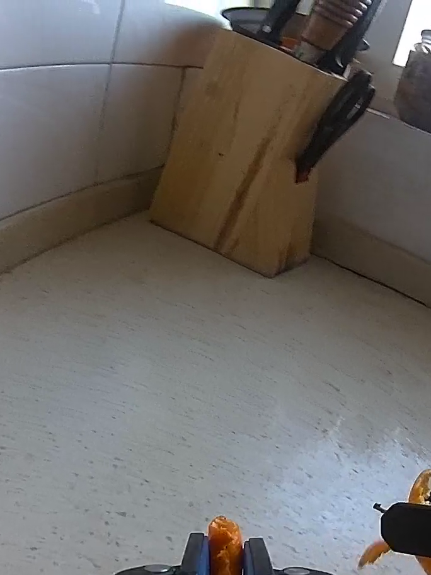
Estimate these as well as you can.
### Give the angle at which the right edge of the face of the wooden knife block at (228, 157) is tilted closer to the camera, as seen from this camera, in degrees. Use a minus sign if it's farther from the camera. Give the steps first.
Normal (right, down, forward): [-0.62, 0.29, -0.73]
Result: 37

